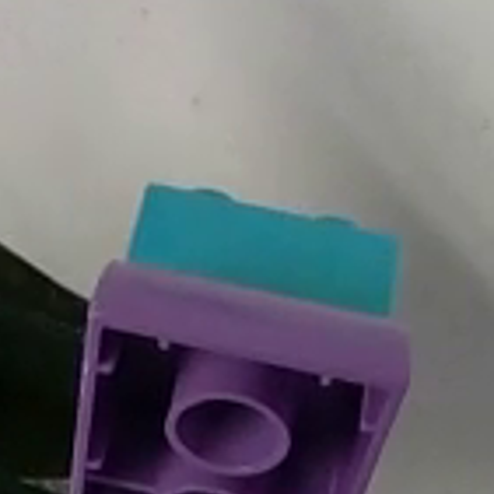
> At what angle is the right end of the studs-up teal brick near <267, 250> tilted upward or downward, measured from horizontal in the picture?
Down by 13°
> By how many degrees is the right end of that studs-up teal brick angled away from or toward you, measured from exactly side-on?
Away by 2°
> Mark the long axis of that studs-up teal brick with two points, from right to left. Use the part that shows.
<398, 281> and <136, 220>
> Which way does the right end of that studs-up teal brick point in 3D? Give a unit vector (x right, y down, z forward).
x=0.97, y=0.22, z=0.02
